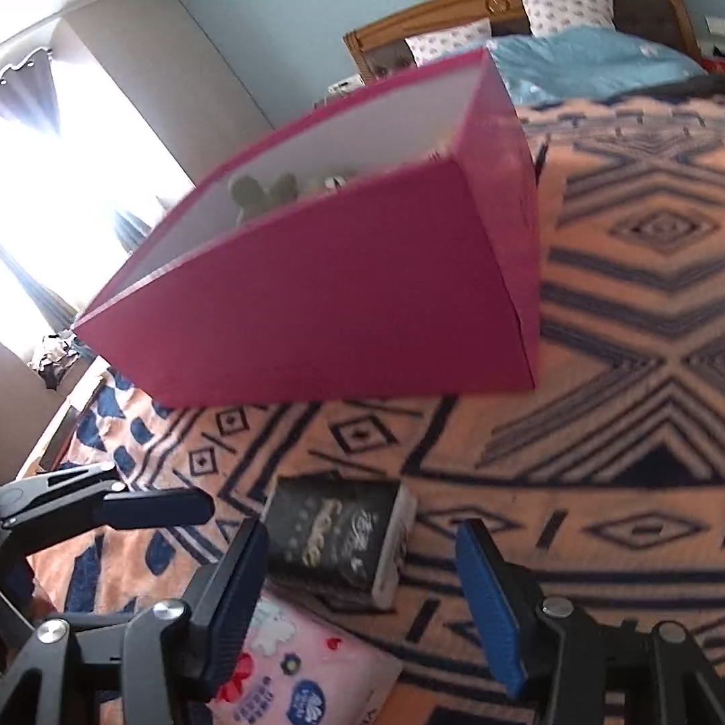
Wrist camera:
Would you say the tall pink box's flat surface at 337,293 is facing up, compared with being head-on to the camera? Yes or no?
no
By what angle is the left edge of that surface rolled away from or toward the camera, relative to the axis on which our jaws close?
17 degrees away
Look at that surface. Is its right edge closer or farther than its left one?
closer
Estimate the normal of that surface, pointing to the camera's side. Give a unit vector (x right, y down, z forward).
[-0.29, 0.77, -0.57]
